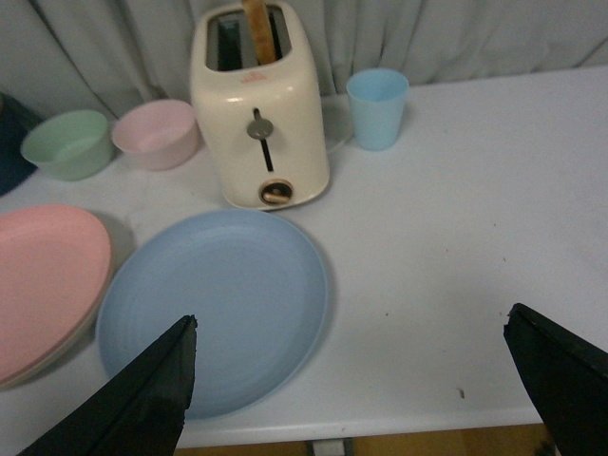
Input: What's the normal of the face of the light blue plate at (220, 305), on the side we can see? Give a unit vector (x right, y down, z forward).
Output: x=-0.11, y=-0.63, z=-0.77
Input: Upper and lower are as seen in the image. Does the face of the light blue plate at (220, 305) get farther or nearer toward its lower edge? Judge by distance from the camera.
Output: nearer
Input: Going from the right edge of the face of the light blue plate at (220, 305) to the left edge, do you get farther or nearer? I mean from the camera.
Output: farther
